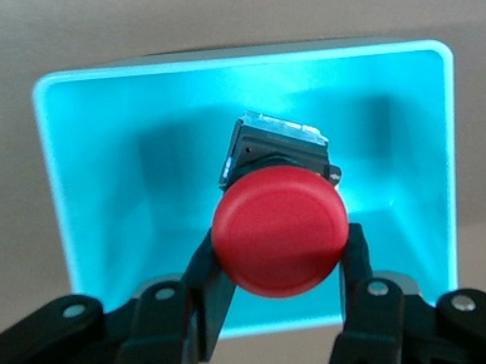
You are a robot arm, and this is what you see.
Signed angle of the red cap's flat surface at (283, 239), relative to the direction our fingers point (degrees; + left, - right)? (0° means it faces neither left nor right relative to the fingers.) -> -5
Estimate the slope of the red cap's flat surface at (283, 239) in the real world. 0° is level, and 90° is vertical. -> 4 degrees
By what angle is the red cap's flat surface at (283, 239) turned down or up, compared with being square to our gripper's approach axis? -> Down by 2 degrees
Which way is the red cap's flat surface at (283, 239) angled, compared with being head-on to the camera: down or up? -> Down
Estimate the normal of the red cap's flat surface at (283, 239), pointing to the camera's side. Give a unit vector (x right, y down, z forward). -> (-0.06, 0.34, -0.94)
